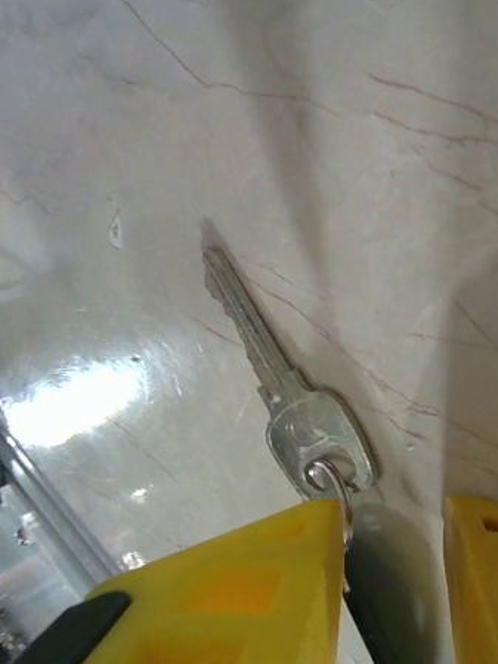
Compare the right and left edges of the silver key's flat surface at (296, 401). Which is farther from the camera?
left
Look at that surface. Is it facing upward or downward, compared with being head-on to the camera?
down
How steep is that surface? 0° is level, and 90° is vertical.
7°
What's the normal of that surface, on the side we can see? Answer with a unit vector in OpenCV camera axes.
(-0.77, 0.25, -0.59)
